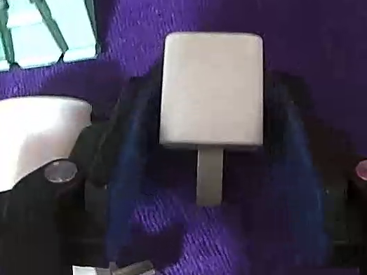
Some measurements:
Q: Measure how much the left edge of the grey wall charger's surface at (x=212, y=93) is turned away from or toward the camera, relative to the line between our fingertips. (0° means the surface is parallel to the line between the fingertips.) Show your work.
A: Normal (right, down, forward): (-0.07, -0.04, -1.00)
Line between the fingertips: (1.00, 0.01, -0.06)
Result: 1 degree away from the camera
